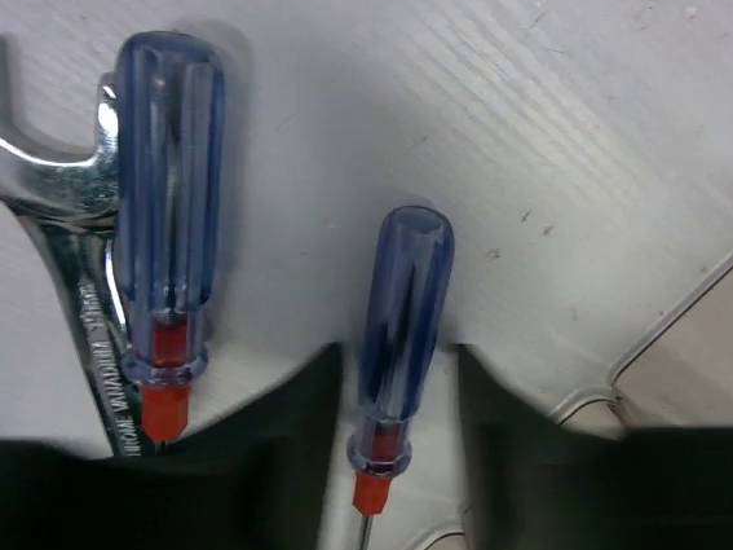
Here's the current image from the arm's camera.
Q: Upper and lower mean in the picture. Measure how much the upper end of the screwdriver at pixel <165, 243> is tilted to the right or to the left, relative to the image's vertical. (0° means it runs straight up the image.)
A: 1 degree right
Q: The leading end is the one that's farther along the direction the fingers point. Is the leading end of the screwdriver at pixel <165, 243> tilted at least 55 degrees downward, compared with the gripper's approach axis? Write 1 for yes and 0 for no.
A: 0
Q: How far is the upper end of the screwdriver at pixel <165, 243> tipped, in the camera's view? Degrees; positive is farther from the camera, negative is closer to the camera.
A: -26
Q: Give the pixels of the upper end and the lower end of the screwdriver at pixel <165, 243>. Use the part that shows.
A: <171, 31> and <162, 443>
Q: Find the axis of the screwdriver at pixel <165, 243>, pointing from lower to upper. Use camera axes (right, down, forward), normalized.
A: (0.19, -0.90, -0.40)
